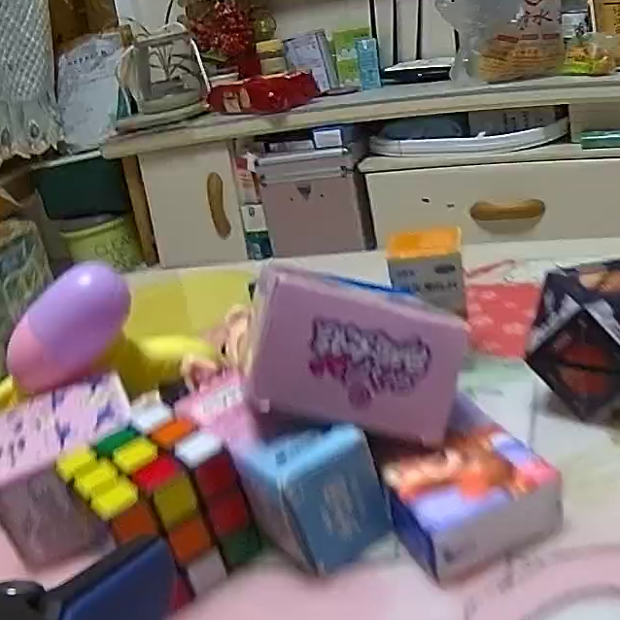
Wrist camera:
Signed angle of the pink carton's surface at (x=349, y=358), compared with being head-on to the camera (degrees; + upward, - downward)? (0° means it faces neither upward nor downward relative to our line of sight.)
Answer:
-10
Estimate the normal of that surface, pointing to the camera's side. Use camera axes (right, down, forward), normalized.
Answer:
x=0.05, y=0.11, z=-0.99
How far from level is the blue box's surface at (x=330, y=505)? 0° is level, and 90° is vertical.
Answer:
82 deg
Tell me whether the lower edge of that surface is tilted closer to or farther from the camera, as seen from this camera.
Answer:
Farther from the camera
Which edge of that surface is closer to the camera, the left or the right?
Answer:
The left edge
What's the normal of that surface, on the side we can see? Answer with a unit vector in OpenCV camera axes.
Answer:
x=0.45, y=0.12, z=-0.88
